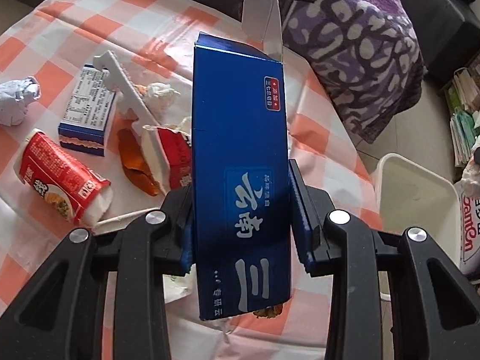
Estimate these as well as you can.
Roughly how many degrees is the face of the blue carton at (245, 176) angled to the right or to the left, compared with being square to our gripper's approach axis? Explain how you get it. Normal (right, down, forward): (0.40, 0.01, -0.92)
Fingers: (0.02, -0.53, 0.85)
Result: 28° to the right
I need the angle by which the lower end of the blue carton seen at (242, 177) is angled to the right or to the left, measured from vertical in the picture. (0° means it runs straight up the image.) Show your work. Ends: lower (245, 320); upper (241, 32)
Result: 1° to the right
